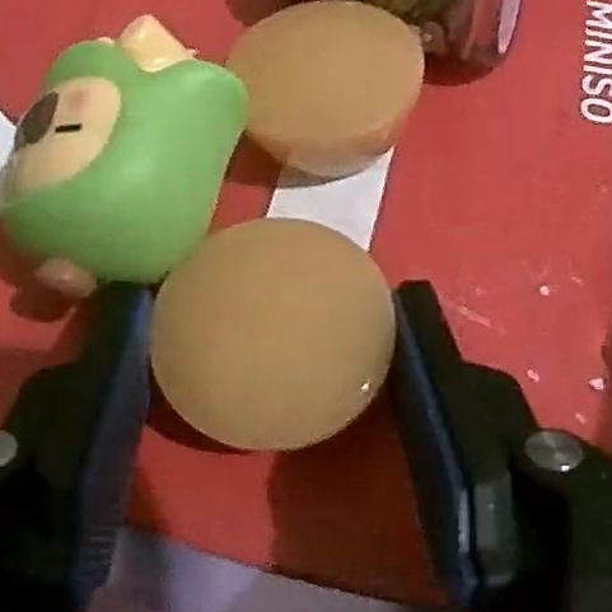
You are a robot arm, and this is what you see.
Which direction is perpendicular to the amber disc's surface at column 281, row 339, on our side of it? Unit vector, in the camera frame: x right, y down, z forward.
(-0.14, -0.43, -0.89)
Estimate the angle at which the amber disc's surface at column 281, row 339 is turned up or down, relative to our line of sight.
up by 23°
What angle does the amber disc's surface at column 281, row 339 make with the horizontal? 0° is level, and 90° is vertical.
4°
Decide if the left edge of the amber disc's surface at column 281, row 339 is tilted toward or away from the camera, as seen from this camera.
away from the camera
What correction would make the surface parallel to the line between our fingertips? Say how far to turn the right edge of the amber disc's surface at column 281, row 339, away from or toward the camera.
turn it away from the camera by 10°
